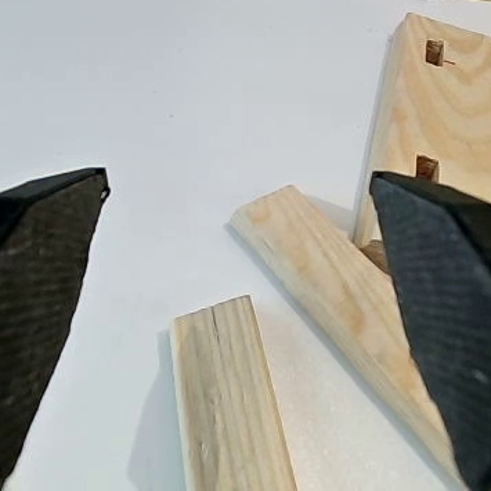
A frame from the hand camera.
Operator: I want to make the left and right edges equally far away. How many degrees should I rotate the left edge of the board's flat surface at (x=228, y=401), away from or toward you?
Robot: turn it away from me by 6°
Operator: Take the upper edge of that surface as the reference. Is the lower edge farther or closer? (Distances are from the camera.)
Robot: closer
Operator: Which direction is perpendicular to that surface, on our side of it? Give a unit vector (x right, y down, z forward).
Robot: x=0.13, y=-0.48, z=-0.87
